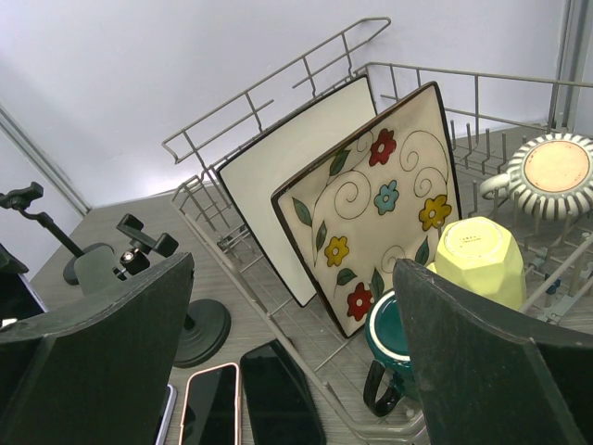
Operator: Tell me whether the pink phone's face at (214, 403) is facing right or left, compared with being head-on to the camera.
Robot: left
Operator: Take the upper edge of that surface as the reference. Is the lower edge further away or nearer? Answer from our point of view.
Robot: nearer
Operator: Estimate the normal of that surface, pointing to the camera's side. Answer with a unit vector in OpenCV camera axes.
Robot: [-0.33, -0.72, -0.61]
